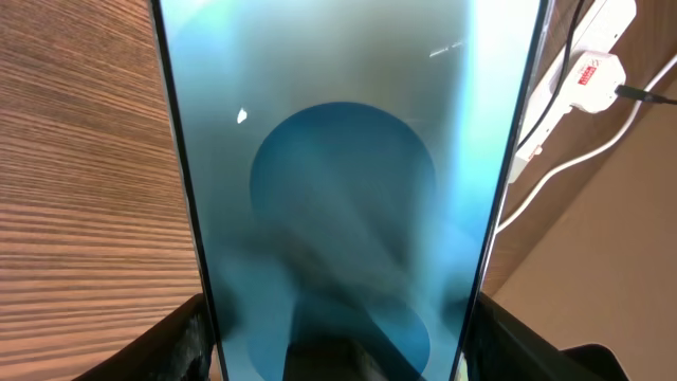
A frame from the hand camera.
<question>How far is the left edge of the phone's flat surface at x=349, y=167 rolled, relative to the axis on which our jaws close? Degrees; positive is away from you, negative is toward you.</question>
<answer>0</answer>
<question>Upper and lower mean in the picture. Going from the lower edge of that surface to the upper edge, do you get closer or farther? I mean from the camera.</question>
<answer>closer</answer>
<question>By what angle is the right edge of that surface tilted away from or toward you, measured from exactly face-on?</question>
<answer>away by 1°</answer>
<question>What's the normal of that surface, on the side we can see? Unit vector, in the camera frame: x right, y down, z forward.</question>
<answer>x=-0.01, y=0.37, z=-0.93</answer>
